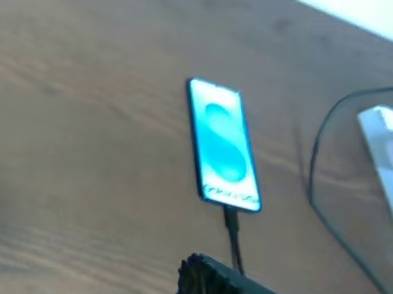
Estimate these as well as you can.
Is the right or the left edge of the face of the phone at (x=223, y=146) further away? The right edge
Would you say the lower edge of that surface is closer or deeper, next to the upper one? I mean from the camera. Closer
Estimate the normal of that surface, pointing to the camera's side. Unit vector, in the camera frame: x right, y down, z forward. x=0.65, y=-0.39, z=-0.65
